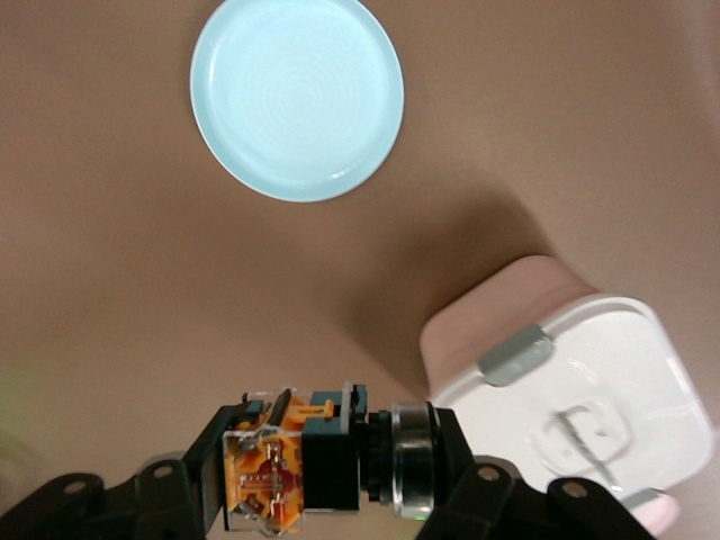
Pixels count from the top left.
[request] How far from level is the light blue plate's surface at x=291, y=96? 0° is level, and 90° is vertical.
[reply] 1°
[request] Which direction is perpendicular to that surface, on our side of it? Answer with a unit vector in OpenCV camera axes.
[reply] (0.12, 0.47, -0.87)
